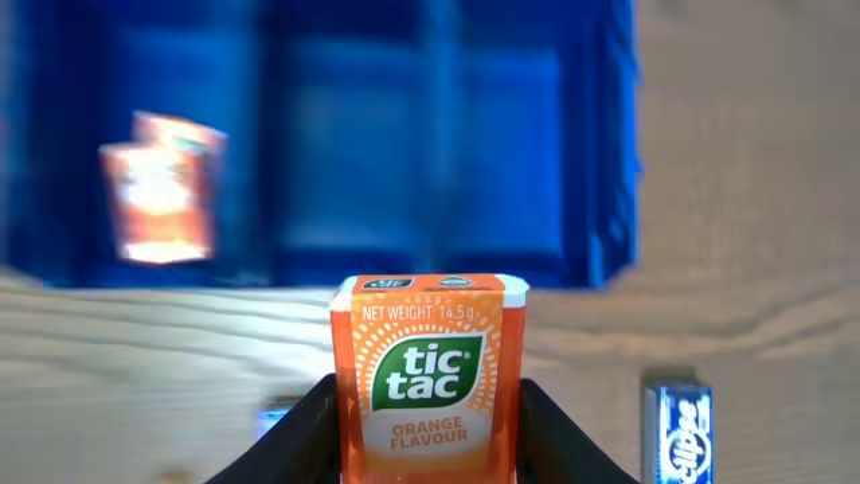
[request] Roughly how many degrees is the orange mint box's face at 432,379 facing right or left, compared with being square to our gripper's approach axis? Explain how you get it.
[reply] Normal (right, down, forward): [0.04, 0.11, -0.99]
Fingers: [0.05, -0.45, 0.89]
Result: 5 deg right.
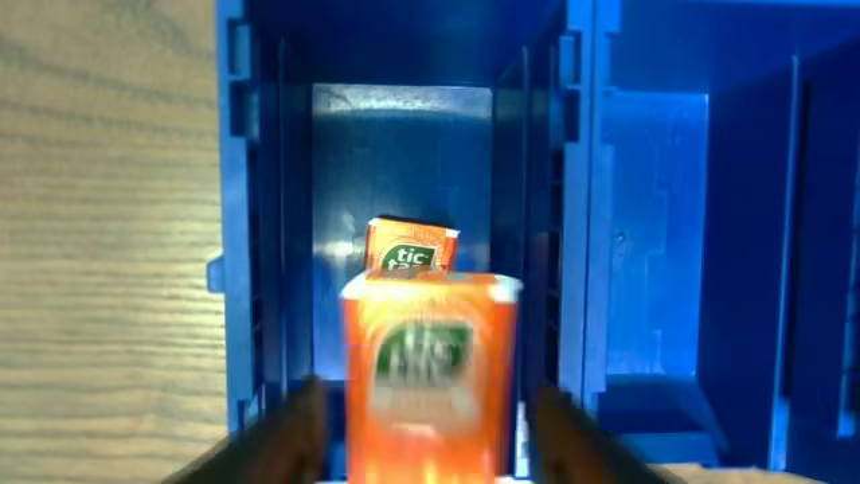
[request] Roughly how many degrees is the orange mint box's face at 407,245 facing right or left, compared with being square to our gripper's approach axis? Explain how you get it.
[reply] Normal (right, down, forward): [0.04, -0.18, -0.98]
Fingers: [0.05, -0.45, 0.89]
Result: 6 deg right.
